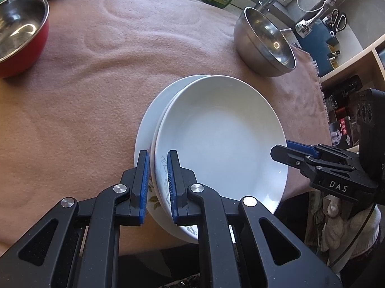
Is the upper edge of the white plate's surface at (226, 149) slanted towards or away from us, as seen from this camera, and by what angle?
away from us by 2°
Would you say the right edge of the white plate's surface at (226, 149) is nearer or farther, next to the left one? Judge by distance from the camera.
farther
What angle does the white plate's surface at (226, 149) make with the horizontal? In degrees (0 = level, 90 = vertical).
6°
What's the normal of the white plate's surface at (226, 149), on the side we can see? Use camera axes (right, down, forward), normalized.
[0.46, -0.05, -0.88]
